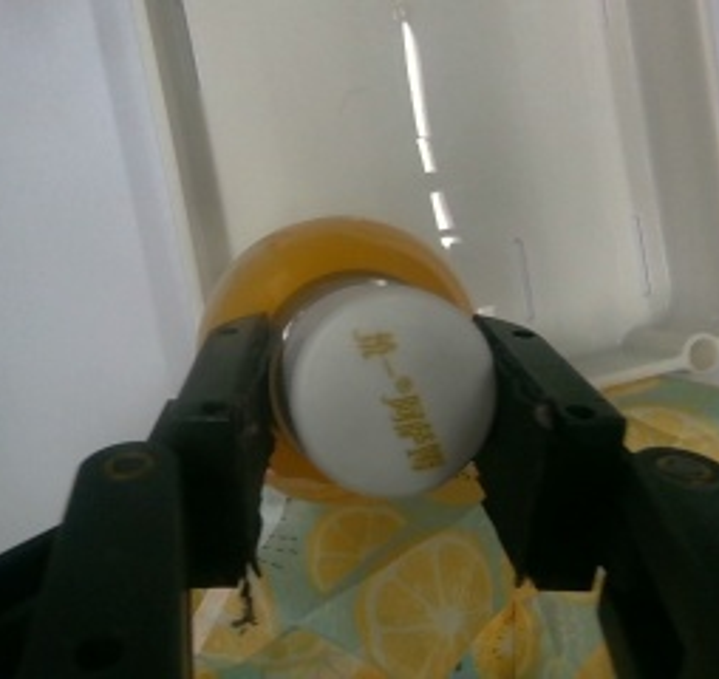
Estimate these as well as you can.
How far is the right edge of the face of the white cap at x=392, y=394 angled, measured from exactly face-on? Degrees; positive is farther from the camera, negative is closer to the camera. 11
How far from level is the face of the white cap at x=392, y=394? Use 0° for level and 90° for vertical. 6 degrees.
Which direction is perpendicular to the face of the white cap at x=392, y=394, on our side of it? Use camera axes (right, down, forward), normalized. [0.14, -0.02, -0.99]
